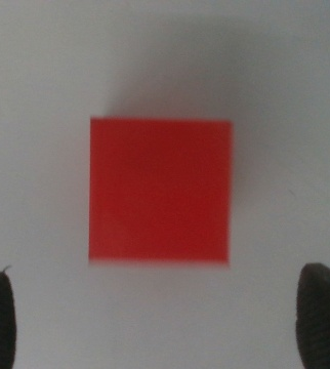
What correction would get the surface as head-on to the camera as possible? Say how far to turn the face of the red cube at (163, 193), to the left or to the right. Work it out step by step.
Normal (right, down, forward): [0.06, 0.05, -1.00]
Result: Turn it 3 deg left.
